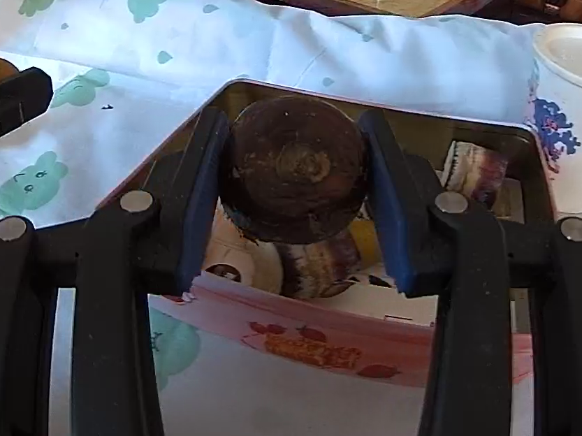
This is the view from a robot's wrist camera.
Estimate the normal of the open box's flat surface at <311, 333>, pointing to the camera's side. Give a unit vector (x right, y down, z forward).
x=-0.33, y=0.65, z=-0.68
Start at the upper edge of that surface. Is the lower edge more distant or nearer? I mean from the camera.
More distant.
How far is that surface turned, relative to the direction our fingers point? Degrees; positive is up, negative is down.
-1
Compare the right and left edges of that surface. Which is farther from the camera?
Left.
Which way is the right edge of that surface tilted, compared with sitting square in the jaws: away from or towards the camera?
Towards.
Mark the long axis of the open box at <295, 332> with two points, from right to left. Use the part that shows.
<431, 362> and <164, 281>
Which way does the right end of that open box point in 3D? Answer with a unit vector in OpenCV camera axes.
x=0.94, y=0.29, z=-0.17
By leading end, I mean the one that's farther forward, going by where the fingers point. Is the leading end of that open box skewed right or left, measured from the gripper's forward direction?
Left.
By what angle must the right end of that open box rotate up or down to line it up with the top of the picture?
Turn it up by 17°.
